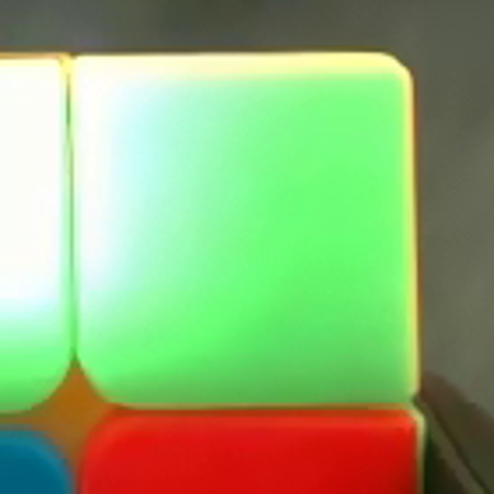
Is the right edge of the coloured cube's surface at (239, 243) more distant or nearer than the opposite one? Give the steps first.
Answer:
Normal (right, down, forward): [0.18, 0.04, -0.98]
Result: more distant
